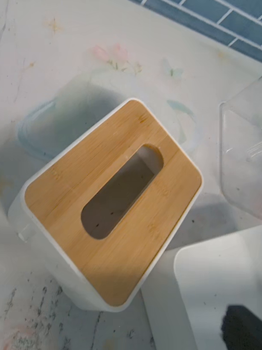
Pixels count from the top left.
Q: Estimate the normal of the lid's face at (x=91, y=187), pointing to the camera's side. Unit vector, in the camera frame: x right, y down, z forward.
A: x=0.52, y=-0.33, z=-0.79
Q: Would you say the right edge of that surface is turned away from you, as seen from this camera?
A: Yes
